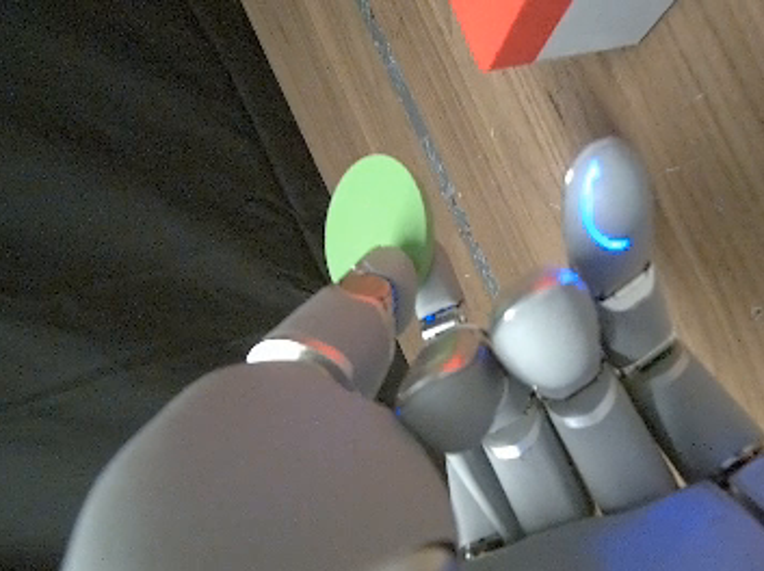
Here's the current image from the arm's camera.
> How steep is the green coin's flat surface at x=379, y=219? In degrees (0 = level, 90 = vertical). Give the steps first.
Normal (right, down, forward): [-0.60, -0.06, -0.80]
Up: [-0.88, 0.34, -0.32]
Result: 40 degrees
